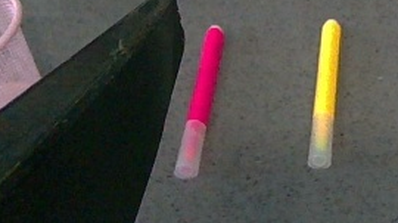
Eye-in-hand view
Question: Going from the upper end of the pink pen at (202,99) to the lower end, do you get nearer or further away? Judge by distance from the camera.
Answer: Nearer

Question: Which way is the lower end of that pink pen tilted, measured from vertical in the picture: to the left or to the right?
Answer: Left

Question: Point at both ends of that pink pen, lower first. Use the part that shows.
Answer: (184,178) and (218,26)

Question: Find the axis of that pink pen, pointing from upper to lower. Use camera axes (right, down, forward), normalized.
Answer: x=-0.15, y=0.80, z=-0.58

